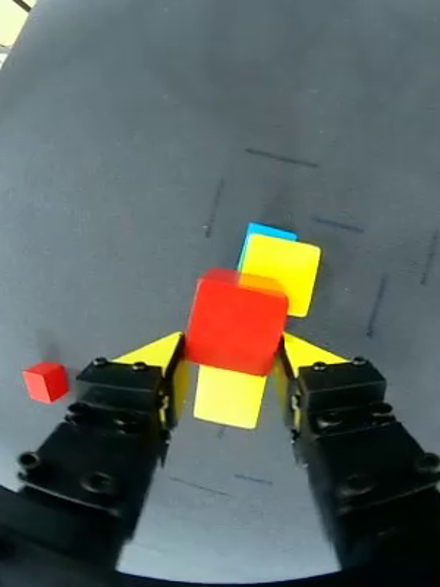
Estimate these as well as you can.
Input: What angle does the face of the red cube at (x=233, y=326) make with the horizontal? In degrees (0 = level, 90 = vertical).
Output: 9 deg
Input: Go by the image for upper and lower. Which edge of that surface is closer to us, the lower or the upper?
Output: The upper edge
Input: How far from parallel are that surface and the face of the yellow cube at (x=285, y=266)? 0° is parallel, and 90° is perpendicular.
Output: 8 deg
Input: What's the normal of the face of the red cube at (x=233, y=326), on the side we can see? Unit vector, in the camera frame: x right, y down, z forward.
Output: (-0.08, 0.19, -0.98)
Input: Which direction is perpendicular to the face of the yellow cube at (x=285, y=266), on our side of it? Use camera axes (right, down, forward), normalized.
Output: (-0.22, 0.21, -0.95)
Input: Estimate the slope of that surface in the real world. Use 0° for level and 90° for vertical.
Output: 2 deg
